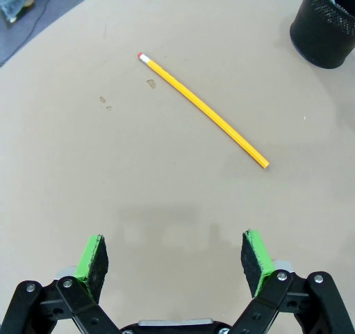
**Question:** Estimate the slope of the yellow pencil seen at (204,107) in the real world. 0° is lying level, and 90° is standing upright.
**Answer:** 0°

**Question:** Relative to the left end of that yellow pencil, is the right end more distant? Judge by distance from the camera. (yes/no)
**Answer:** no

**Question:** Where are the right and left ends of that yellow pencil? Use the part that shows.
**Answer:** (267,166) and (138,53)

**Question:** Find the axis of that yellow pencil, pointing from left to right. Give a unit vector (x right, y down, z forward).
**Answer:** (0.70, 0.69, -0.17)

